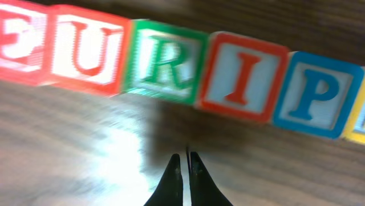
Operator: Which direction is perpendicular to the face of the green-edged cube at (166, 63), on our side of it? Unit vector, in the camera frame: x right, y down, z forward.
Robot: x=0.00, y=0.15, z=-0.99
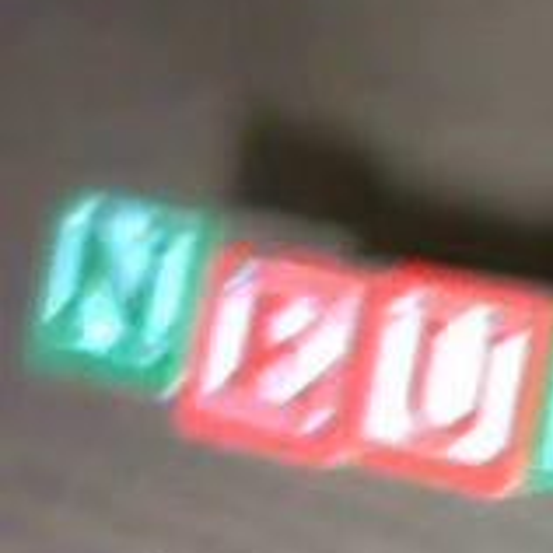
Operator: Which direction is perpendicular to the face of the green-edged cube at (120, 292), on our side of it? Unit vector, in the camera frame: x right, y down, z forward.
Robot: x=-0.68, y=-0.09, z=-0.73
